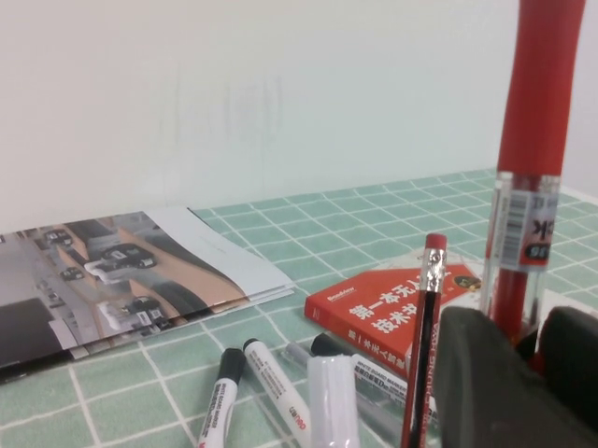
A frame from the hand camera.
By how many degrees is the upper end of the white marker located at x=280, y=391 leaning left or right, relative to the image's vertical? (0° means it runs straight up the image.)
32° left

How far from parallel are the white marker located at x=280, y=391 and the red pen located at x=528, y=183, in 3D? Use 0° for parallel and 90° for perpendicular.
79°

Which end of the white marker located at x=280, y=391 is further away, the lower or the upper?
Upper

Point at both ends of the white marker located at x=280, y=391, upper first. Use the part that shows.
x=248, y=340 and x=313, y=444

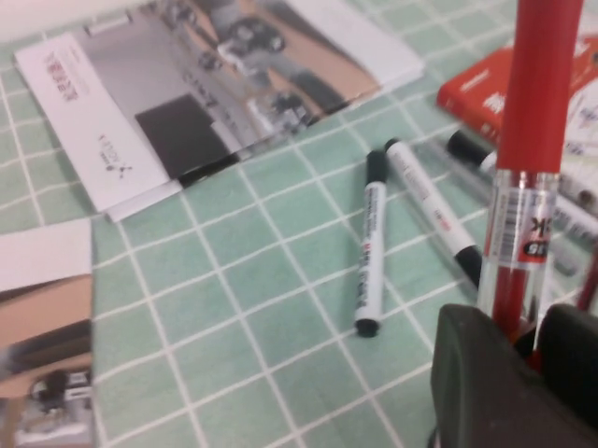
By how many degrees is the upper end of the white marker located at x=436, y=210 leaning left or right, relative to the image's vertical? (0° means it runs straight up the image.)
35° left

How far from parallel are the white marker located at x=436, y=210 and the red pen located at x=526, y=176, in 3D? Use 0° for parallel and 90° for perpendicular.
55°

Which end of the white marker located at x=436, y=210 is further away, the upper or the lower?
Upper

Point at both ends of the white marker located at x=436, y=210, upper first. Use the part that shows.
x=389, y=141 and x=486, y=282

